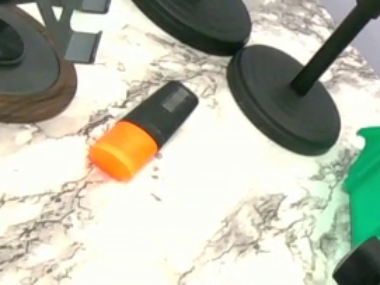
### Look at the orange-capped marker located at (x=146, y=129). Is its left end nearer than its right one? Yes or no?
Yes

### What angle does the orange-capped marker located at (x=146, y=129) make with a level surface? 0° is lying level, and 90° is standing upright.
2°

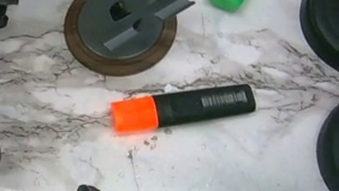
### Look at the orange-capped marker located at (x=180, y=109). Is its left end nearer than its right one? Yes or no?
Yes

